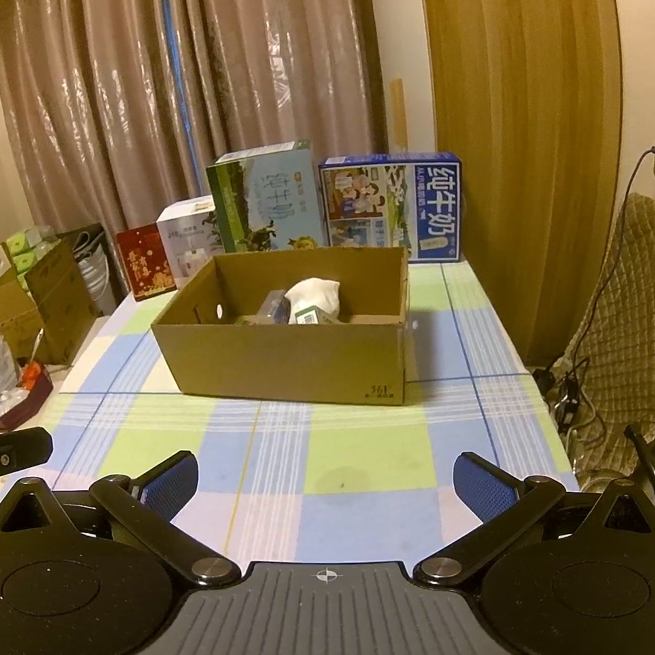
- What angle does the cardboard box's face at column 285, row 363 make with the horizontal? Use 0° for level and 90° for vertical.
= 89°.
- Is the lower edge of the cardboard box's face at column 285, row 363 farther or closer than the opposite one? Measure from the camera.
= Farther.
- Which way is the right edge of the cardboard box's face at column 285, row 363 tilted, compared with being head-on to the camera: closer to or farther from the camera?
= Closer to the camera.
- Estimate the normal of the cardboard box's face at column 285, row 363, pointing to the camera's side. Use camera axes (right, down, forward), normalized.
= [-0.18, 0.59, -0.79]
